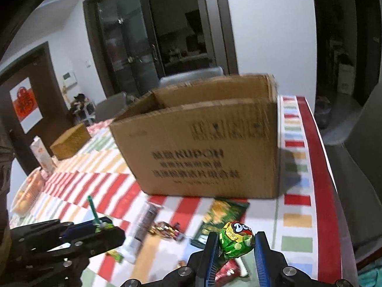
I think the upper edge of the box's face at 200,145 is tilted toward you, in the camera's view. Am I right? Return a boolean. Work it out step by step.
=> Normal (right, down, forward): [-0.33, 0.56, -0.76]
Result: True
